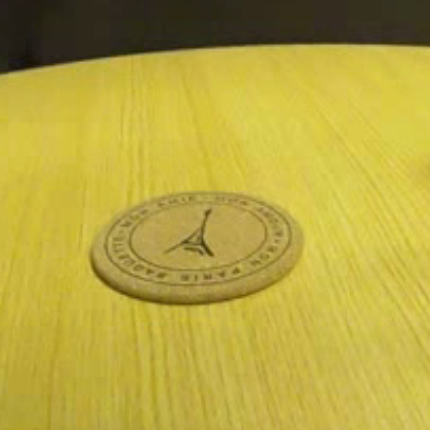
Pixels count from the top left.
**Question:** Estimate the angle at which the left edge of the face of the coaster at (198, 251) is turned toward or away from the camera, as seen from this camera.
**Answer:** 5 degrees away

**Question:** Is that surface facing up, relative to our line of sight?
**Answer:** yep

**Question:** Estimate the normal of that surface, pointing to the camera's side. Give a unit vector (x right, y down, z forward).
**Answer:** [-0.03, -0.86, -0.50]

